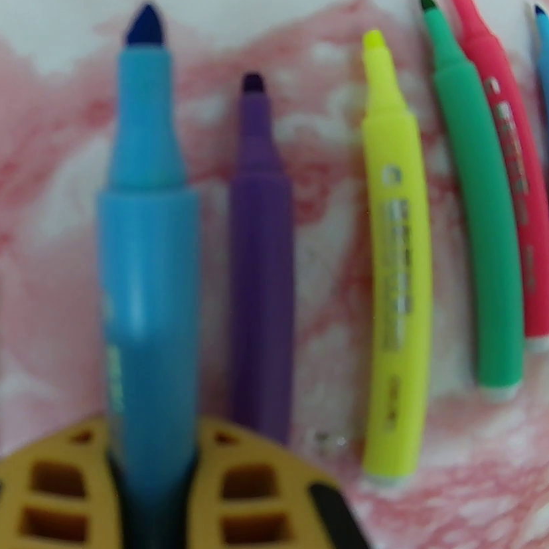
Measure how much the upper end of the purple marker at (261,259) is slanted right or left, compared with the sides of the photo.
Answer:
0°
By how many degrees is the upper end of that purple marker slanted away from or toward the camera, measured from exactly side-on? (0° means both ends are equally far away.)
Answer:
7° away from the camera
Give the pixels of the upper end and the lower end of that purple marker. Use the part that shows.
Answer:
(253,72) and (256,444)
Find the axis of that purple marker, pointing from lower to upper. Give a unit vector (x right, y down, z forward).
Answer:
x=-0.01, y=-1.00, z=0.06
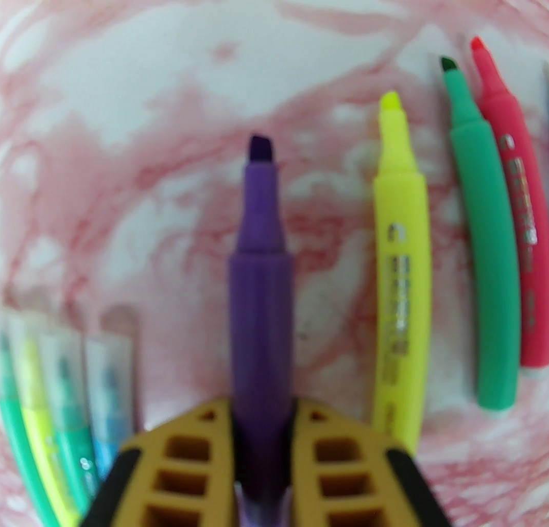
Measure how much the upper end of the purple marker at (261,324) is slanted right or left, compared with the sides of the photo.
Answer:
1° left
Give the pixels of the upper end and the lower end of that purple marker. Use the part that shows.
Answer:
(258,134) and (265,506)
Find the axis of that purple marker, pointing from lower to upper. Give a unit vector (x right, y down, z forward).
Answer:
x=-0.01, y=-1.00, z=-0.05
